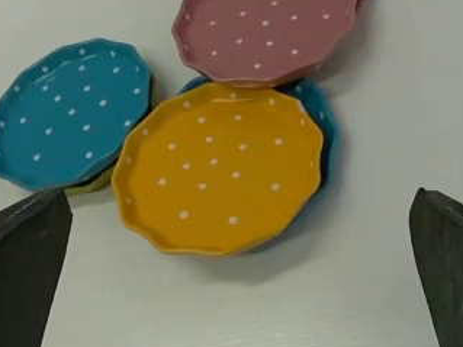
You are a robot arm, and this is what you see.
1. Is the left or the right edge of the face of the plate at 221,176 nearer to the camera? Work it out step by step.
Normal (right, down, forward): x=-0.25, y=-0.50, z=-0.83
Result: The right edge.
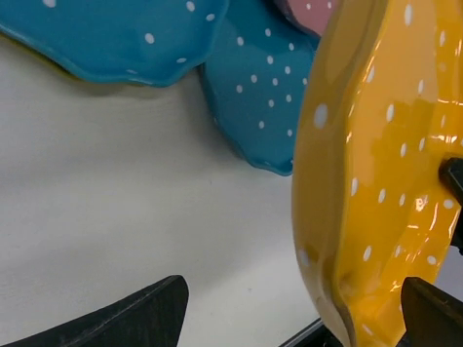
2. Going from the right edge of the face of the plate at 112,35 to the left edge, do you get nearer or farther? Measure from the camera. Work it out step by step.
Normal (right, down, forward): x=0.62, y=-0.10, z=-0.78
Result: Nearer.
